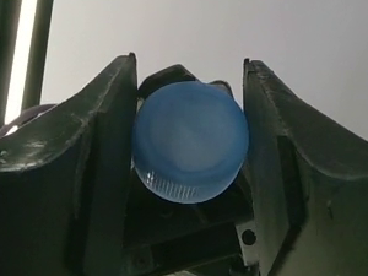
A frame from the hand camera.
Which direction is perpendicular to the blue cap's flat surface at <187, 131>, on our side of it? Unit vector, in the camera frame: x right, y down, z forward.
x=0.06, y=-0.34, z=-0.94

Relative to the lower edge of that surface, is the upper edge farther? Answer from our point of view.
yes

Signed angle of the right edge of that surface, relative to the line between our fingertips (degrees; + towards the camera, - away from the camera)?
-5

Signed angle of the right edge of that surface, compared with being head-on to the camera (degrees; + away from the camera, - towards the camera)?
4

